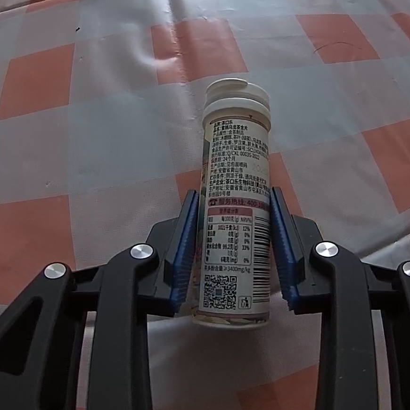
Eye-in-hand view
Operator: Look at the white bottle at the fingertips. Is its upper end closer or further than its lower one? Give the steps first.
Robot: Ends: upper [238, 78]; lower [234, 328]
Axis, lower to upper (right, down, forward): [0.06, -0.97, 0.23]
Result: further
